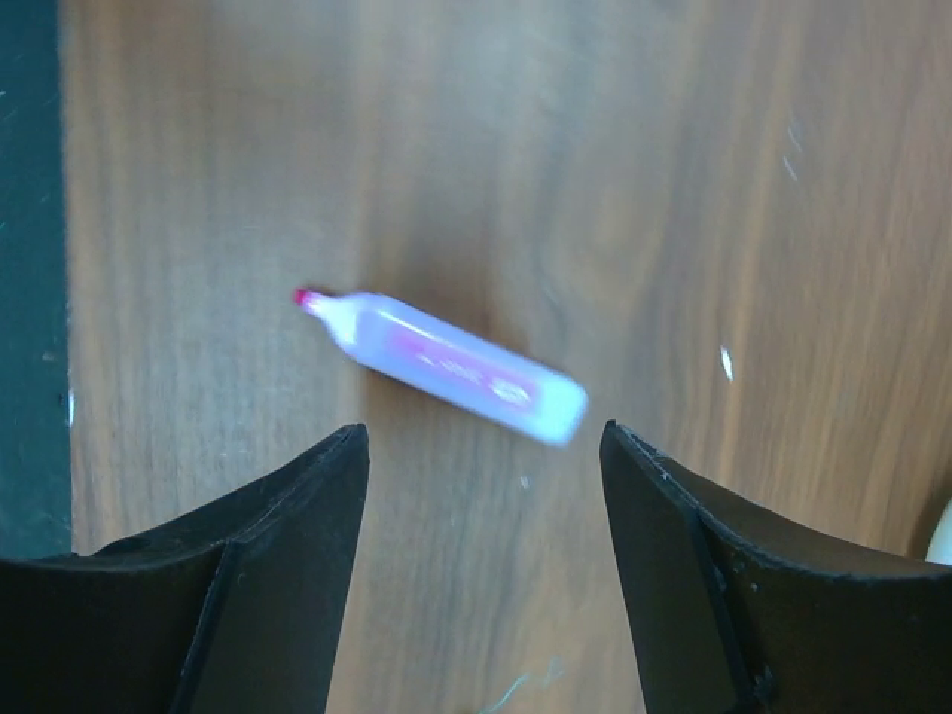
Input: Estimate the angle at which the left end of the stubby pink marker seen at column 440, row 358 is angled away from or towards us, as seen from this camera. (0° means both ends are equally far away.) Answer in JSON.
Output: {"direction": "towards", "degrees": 8}
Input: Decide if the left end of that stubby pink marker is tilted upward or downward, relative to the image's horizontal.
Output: Up
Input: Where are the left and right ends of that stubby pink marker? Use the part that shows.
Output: column 295, row 292 and column 579, row 422
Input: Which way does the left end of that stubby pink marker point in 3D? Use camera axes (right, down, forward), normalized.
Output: (-0.89, -0.41, -0.18)
